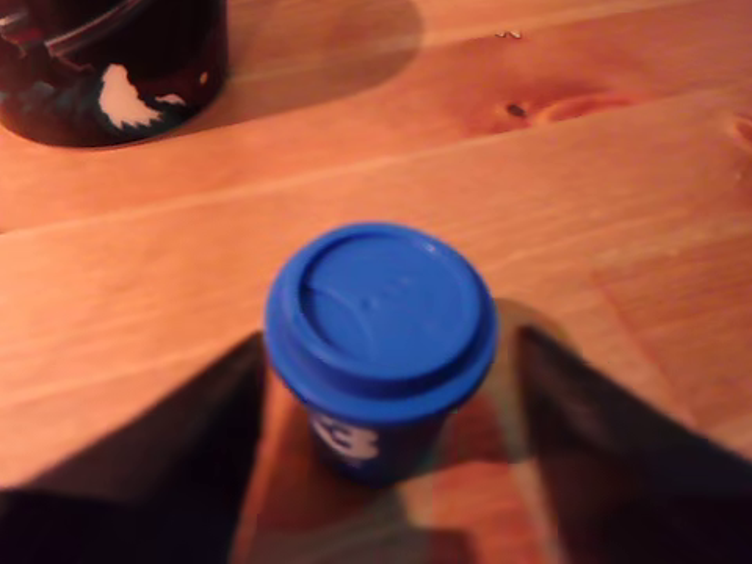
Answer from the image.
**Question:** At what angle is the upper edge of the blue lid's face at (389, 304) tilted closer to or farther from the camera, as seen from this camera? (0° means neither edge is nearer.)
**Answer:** farther by 35 degrees

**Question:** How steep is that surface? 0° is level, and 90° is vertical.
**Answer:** 1 degree

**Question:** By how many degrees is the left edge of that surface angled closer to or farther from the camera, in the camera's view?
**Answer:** closer by 3 degrees

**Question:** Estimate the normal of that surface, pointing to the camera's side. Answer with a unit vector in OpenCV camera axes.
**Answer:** [0.03, -0.60, -0.80]

